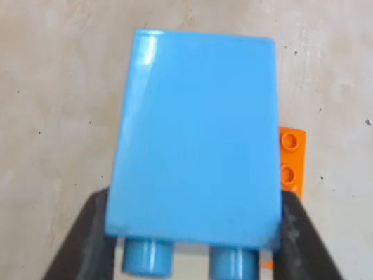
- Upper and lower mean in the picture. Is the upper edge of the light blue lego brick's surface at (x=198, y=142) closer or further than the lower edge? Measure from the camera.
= Further
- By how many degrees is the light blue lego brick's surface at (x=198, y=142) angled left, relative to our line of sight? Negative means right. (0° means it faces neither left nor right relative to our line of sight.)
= -1
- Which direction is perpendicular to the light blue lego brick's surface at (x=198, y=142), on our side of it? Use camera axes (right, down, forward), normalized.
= [0.00, -0.28, -0.96]
